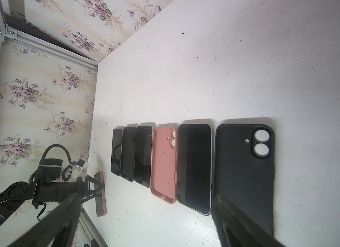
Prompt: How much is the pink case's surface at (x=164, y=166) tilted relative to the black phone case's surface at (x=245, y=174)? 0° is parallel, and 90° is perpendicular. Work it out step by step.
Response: Normal (right, down, forward): [-0.62, -0.12, -0.77]
Other normal: [-0.65, -0.11, -0.75]
Result: 2 degrees

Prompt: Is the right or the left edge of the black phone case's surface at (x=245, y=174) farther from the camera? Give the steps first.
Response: Normal (right, down, forward): [-0.65, -0.11, -0.75]
Result: left

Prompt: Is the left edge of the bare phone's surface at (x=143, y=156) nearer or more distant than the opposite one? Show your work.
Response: Normal (right, down, forward): [-0.65, -0.09, -0.76]
Result: more distant

